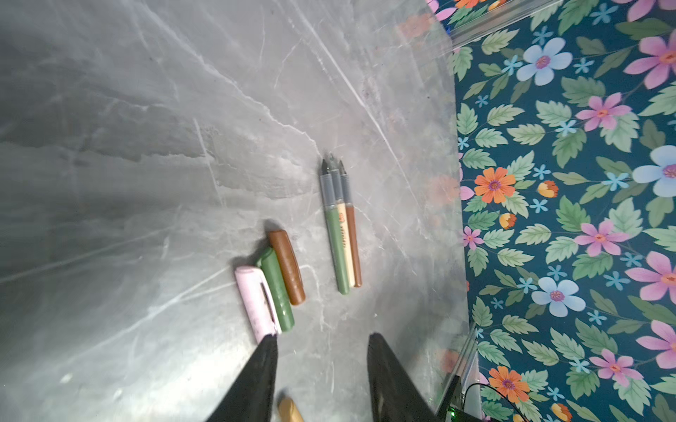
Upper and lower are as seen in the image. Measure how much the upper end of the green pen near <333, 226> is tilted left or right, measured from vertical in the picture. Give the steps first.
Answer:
Ends: upper <322, 160>; lower <345, 294>
Result: 10 deg left
